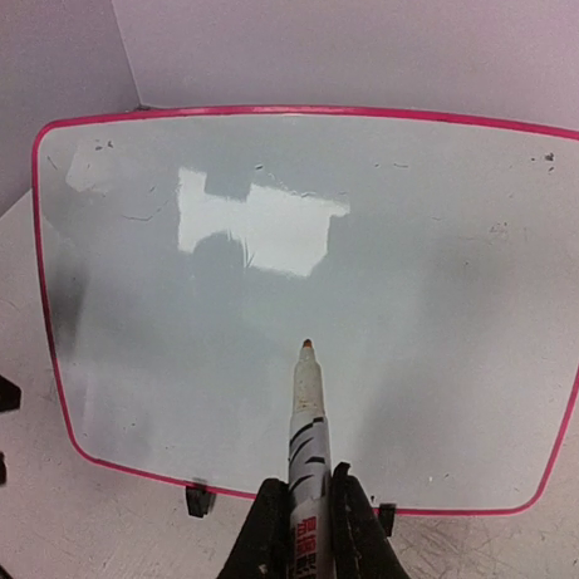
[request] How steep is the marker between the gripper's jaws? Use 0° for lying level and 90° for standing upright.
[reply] 23°
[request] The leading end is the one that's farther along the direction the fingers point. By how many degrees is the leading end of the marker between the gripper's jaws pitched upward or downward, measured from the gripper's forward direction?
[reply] up by 2°
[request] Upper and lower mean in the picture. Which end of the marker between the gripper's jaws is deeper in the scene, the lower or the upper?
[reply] upper
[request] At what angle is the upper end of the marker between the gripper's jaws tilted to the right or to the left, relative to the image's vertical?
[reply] left by 1°
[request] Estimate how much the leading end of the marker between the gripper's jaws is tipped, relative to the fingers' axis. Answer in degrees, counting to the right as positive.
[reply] 0
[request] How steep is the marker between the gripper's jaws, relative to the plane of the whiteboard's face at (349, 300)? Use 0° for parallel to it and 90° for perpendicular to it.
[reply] 77°
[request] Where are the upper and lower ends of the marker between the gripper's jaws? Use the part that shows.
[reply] (307, 340) and (311, 578)
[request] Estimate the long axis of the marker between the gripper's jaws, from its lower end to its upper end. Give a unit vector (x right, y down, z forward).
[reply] (0.03, -0.49, 0.87)
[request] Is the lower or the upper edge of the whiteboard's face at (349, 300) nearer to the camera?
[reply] upper
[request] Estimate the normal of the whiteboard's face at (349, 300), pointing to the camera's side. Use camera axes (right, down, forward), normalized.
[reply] (-0.13, 0.31, -0.94)
